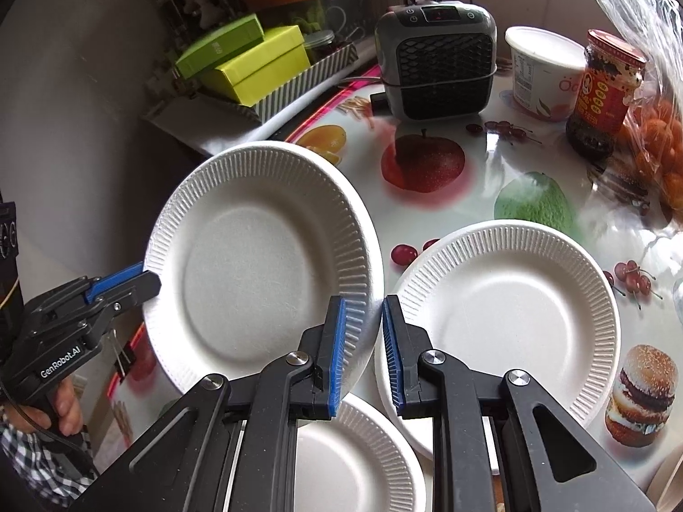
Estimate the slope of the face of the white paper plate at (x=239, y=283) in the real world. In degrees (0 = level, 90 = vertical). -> 16 deg
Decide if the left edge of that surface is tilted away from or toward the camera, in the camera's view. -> Away from the camera
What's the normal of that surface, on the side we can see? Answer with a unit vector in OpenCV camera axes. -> x=-0.26, y=-0.20, z=-0.94
